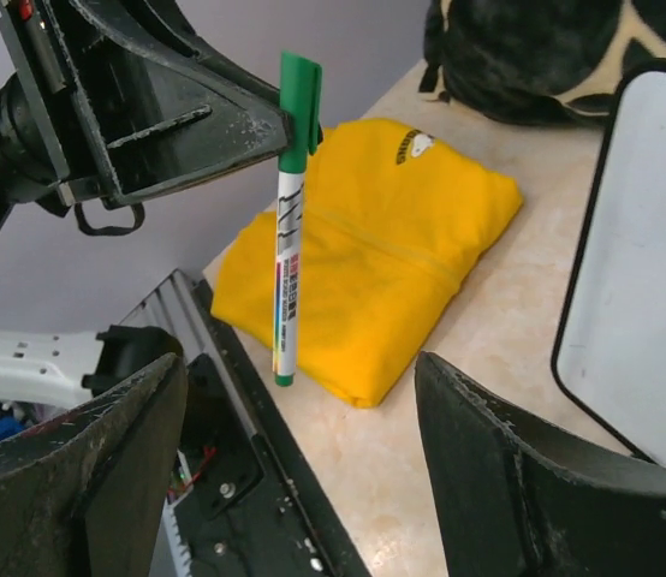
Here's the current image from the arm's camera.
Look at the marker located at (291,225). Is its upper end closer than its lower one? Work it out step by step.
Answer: Ends: upper (304,53); lower (280,385)
Axis, lower to upper (right, down, forward): [0.10, -0.90, -0.43]
Result: yes
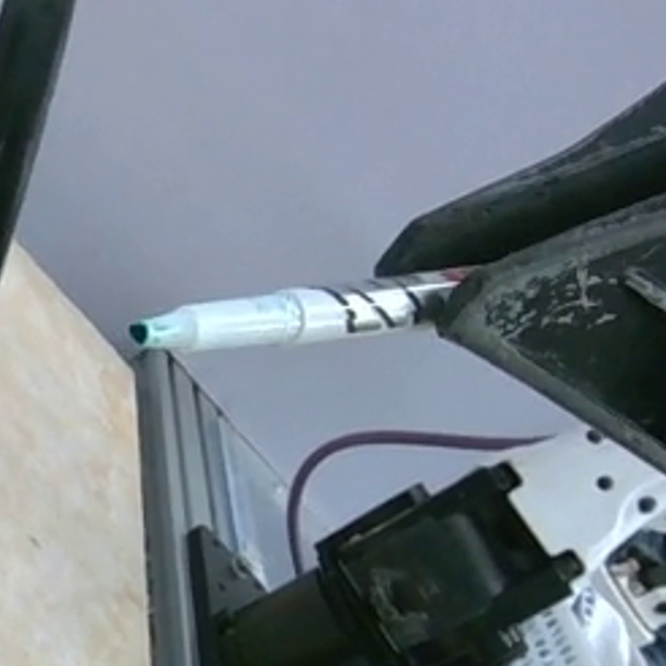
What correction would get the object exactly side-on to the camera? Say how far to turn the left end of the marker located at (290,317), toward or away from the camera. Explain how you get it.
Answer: Ends: left (131,337); right (465,295)
Axis, right to left (right, down, forward): [-0.80, 0.09, -0.59]
Result: turn it away from the camera by 35 degrees
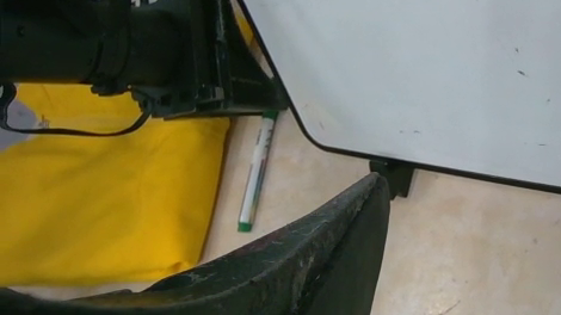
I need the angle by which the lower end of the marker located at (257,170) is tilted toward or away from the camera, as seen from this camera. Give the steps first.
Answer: Ends: lower (243,232); upper (271,110)
Axis, upper to lower (right, down, forward): [-0.17, 0.94, -0.30]
Result: toward by 16 degrees
